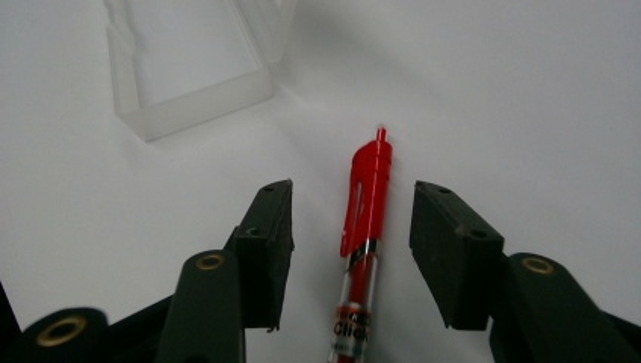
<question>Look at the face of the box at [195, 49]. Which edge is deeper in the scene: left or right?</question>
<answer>left</answer>
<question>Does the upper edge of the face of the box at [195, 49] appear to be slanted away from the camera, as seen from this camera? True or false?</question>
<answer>true</answer>
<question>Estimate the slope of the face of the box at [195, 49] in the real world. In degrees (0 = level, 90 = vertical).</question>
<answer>0°</answer>
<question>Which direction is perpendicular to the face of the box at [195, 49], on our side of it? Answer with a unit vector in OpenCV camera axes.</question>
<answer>(-0.08, -0.49, -0.87)</answer>
